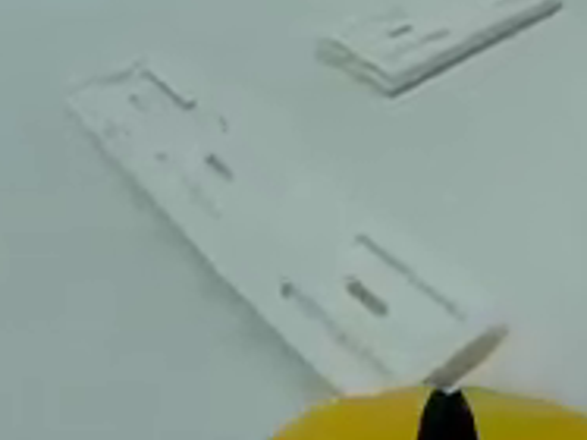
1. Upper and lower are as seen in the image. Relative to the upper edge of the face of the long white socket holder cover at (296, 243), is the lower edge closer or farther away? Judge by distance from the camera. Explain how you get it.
Normal (right, down, forward): (-0.10, -0.75, -0.66)
Result: Closer.
